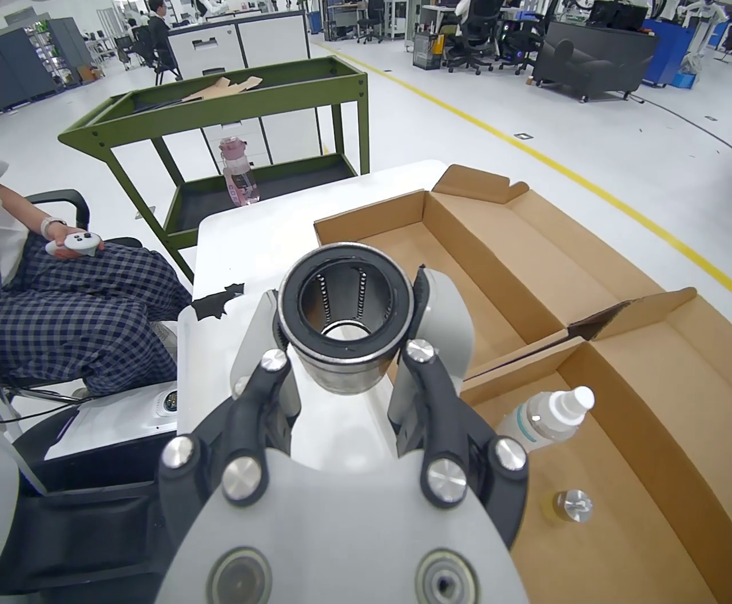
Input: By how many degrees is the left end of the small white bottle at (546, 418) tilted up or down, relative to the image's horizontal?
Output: 25 deg down
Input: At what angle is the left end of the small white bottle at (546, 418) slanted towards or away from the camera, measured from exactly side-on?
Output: 50 deg away
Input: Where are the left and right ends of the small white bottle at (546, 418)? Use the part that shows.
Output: (500, 439) and (594, 395)
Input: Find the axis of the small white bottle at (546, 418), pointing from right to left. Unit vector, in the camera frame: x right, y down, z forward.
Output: (-0.13, 0.61, 0.78)
